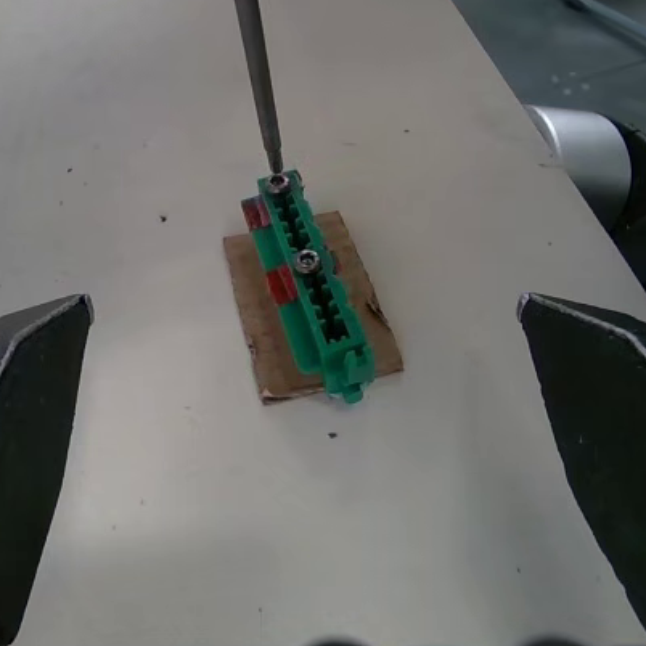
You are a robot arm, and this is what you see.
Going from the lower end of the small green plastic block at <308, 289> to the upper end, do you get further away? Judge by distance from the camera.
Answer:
Yes.
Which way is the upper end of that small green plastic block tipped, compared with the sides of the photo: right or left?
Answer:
Left.
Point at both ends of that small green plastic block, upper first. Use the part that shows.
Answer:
<264, 177> and <353, 402>
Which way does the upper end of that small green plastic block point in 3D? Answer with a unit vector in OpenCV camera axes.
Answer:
[-0.33, -0.84, 0.43]
